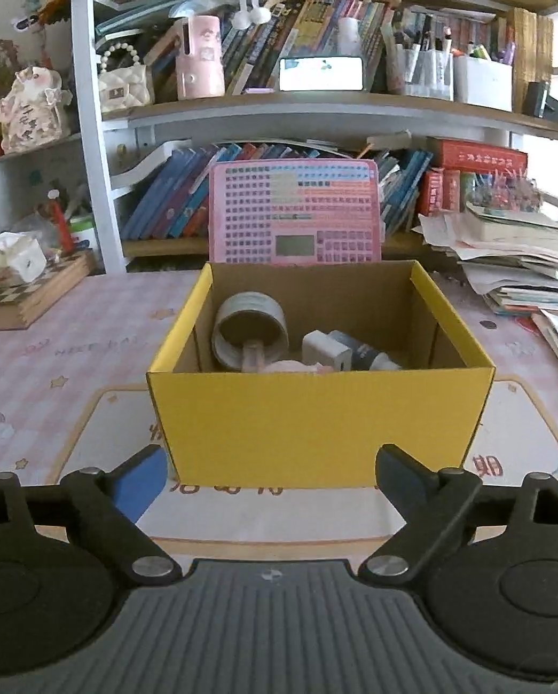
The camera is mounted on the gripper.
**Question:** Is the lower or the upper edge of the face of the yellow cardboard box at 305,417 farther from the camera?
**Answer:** Lower.

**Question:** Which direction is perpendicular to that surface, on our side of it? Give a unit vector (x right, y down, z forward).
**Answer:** [-0.03, 0.54, -0.84]

